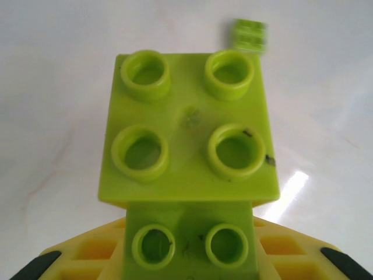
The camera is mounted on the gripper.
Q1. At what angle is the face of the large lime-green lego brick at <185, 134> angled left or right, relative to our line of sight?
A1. 0°.

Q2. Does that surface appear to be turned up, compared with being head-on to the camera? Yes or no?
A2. Yes.

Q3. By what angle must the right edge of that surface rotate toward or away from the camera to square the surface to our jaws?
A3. Turn it toward the camera by 1°.

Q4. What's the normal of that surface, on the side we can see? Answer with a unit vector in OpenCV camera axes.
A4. [0.00, -0.28, -0.96]

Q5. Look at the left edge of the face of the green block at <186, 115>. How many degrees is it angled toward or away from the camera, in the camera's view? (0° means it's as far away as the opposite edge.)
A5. 0°.

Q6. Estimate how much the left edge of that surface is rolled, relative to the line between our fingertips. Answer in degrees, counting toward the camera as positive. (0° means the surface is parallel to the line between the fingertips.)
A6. 1

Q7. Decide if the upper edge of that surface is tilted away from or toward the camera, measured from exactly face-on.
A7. Away.

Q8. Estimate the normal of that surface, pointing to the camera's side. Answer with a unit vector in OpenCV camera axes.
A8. [0.00, -0.29, -0.96]

